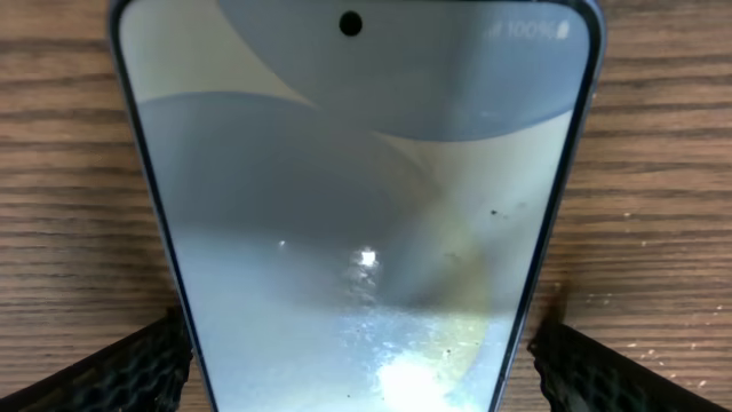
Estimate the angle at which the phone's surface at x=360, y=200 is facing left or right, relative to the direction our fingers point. 0°.
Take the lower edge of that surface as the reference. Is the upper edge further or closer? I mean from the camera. Closer.
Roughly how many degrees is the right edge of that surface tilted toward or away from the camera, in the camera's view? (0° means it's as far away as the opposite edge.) Toward by 2°.
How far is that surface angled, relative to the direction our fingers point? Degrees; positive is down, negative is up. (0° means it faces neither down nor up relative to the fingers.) 1
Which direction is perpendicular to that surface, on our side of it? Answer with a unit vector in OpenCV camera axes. [-0.01, 0.45, -0.89]
